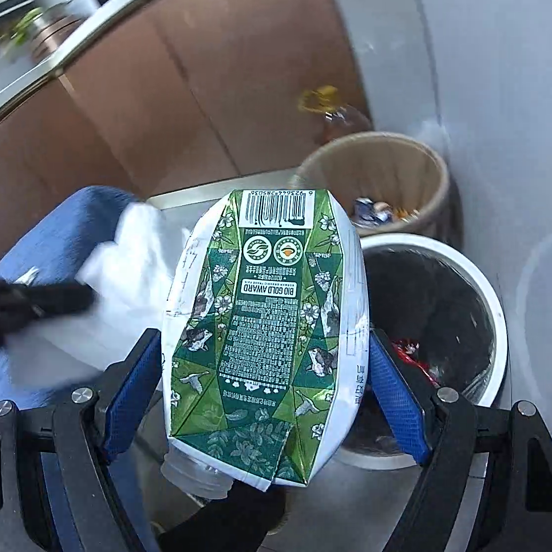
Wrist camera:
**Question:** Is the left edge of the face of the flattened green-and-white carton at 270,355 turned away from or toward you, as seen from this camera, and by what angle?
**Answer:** away by 4°

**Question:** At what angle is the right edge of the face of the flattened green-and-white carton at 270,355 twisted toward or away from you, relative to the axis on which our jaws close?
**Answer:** toward by 5°

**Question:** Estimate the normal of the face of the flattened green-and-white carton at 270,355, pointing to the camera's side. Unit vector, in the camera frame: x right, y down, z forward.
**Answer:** x=-0.05, y=-0.38, z=-0.92

